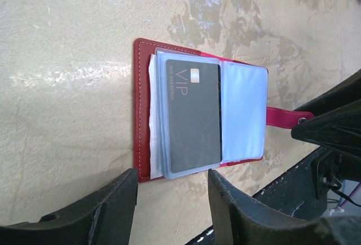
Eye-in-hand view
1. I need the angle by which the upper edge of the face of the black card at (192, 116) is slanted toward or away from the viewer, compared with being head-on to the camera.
0°
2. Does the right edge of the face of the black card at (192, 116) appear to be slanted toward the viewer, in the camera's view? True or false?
false
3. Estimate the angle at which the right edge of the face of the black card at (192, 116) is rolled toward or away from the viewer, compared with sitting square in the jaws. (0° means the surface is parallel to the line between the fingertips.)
34° away
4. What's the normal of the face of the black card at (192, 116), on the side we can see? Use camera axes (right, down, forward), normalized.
(0.56, 0.02, -0.83)
